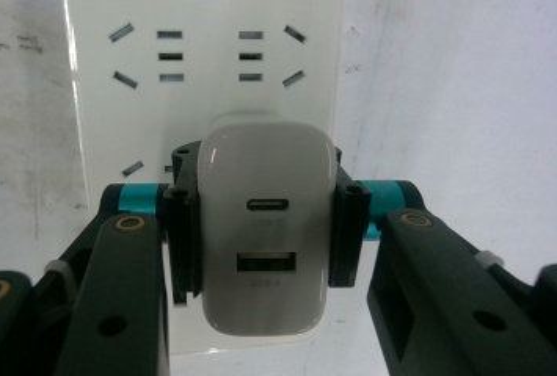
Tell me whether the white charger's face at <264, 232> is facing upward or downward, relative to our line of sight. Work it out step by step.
Normal (right, down, forward): (0.16, 0.24, -0.96)
Result: Down
